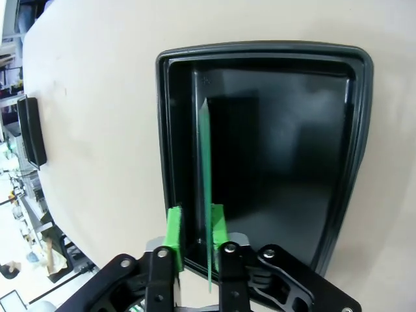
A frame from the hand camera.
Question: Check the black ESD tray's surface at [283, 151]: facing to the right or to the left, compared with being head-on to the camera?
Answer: Left

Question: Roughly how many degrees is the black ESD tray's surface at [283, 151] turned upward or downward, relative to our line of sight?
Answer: 14° down

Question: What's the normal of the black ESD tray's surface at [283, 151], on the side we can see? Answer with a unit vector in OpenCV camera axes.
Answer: (-0.59, 0.26, -0.76)

